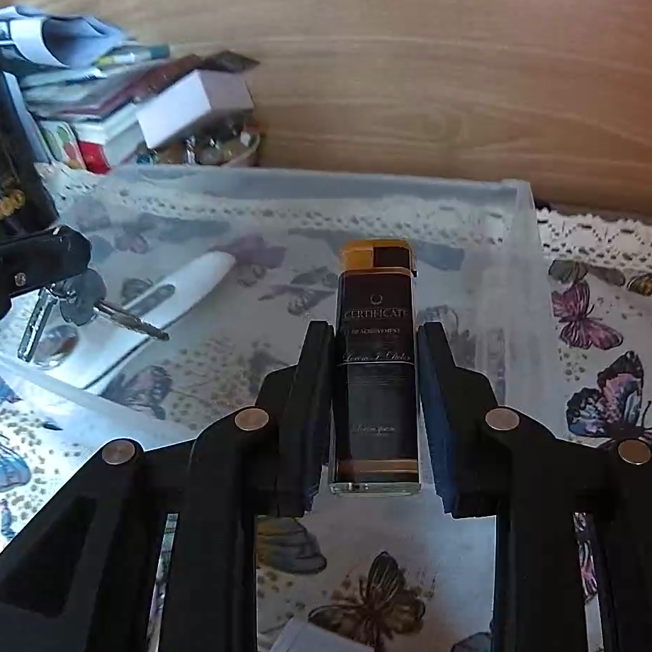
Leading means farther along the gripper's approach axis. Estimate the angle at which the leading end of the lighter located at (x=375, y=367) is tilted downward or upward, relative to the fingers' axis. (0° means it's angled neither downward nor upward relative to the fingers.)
Up by 34°.
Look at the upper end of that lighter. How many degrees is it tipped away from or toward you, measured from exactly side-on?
Away by 26°.
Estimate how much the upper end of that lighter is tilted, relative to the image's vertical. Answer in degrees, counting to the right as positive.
-1
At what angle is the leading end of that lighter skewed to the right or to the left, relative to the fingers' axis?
Left by 1°.
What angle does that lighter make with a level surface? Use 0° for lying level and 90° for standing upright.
11°.
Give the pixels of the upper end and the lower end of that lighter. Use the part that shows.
(x=373, y=239) and (x=377, y=494)
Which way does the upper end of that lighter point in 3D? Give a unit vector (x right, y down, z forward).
x=0.05, y=-0.88, z=0.48
